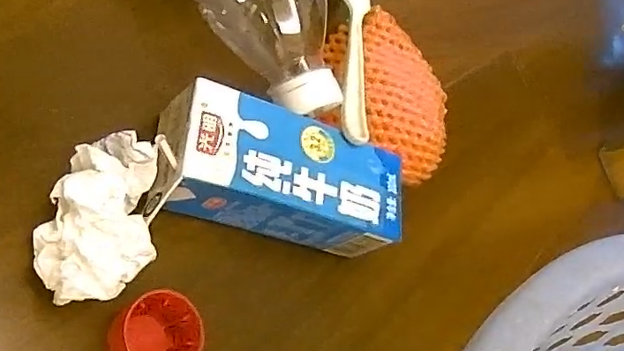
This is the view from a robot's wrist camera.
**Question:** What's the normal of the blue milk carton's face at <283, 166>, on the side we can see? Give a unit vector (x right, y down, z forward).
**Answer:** [0.59, -0.32, -0.74]

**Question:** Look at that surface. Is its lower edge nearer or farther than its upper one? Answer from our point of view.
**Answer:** Nearer.

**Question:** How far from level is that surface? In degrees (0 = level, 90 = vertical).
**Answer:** 1°.

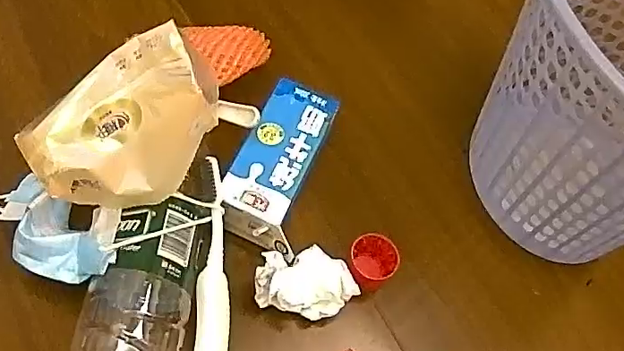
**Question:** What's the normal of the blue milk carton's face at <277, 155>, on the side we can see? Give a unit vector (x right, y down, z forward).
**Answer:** [0.22, -0.51, -0.83]

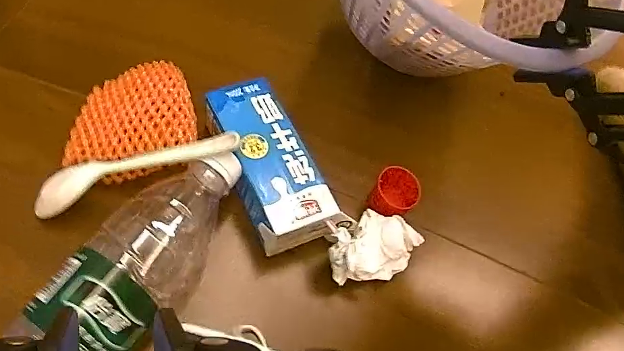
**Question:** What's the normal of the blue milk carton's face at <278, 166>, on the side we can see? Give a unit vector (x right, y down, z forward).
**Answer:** [0.23, -0.50, -0.83]

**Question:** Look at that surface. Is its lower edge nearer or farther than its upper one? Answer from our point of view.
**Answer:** Nearer.

